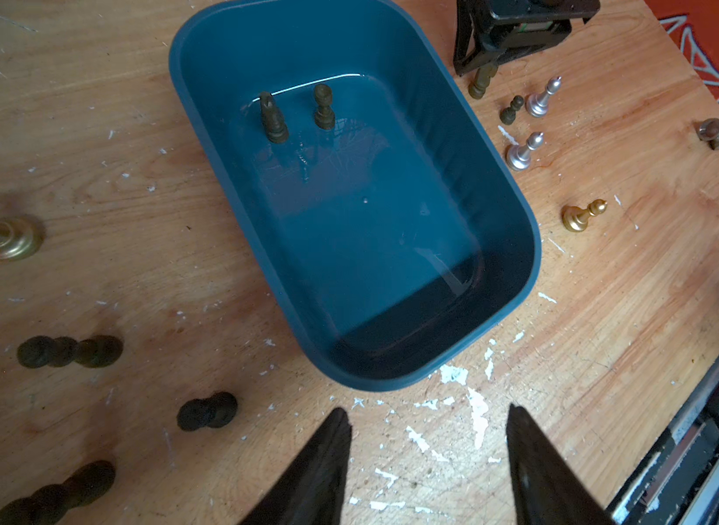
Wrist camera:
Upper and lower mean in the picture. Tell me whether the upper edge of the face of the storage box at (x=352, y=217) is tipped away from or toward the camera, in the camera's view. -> Away
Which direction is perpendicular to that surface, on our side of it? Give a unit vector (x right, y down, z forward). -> (0.05, -0.25, -0.97)
